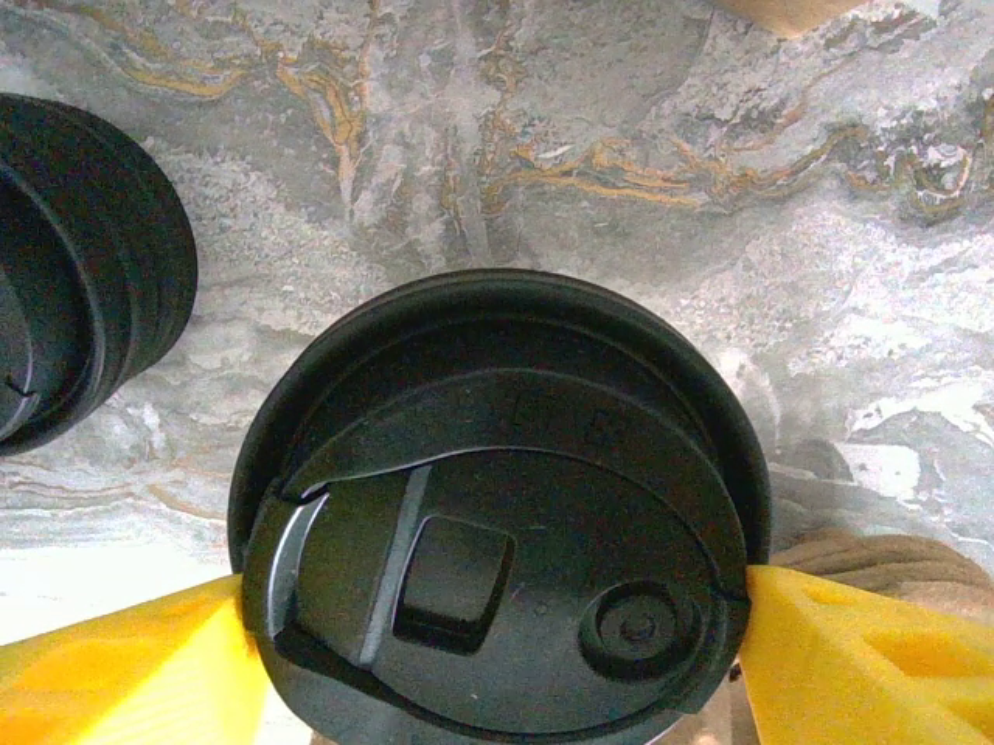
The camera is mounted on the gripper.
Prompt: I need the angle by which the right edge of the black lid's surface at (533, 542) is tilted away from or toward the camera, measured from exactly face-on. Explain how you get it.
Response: Normal (right, down, forward): x=0.01, y=0.28, z=-0.96
Result: Away from the camera by 4 deg.

